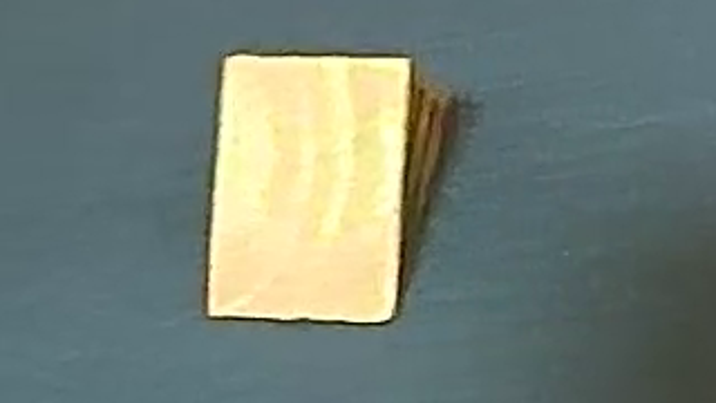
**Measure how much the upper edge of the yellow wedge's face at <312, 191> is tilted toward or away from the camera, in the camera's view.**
6 degrees away from the camera

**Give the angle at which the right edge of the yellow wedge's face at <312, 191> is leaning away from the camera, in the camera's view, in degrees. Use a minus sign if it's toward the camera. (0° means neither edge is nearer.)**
-13

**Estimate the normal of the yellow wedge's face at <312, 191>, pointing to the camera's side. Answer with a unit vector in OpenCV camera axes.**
(-0.19, -0.09, -0.98)

